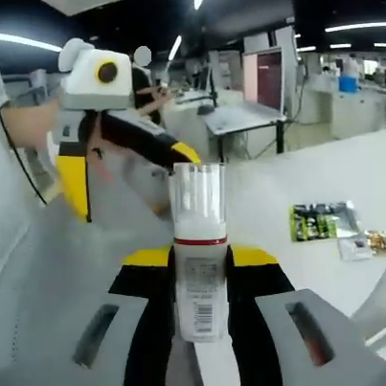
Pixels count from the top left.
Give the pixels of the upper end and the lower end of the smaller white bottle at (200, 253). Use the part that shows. (196, 162) and (204, 341)
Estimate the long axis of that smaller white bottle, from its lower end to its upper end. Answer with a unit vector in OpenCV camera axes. x=-0.04, y=-0.99, z=-0.10
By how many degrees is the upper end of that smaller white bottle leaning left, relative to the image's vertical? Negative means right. 2
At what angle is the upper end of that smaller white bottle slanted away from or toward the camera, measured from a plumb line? 25 degrees away from the camera
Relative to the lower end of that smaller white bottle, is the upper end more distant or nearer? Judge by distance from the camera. nearer
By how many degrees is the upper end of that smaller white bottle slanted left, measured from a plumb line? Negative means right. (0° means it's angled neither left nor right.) -9
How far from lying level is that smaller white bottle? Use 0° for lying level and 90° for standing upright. 64 degrees
